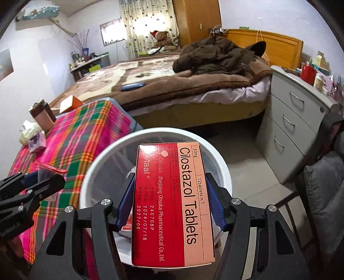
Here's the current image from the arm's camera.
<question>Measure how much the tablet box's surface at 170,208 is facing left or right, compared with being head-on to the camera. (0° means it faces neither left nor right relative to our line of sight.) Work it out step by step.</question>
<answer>Normal (right, down, forward): [-0.02, -0.66, -0.75]
Result: Left by 2°.</answer>
